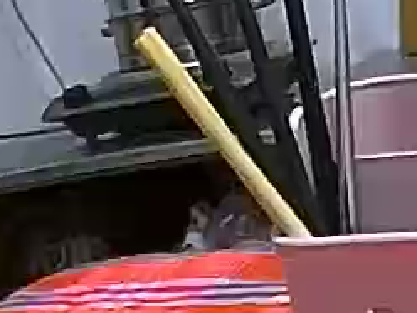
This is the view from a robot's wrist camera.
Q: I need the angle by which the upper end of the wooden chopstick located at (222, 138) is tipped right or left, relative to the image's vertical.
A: 37° left
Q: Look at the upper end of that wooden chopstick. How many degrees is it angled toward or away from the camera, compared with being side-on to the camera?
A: 8° away
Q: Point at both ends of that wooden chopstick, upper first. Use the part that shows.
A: (141, 31) and (302, 245)
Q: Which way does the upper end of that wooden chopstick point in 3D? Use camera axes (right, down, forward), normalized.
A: x=-0.60, y=-0.79, z=0.12
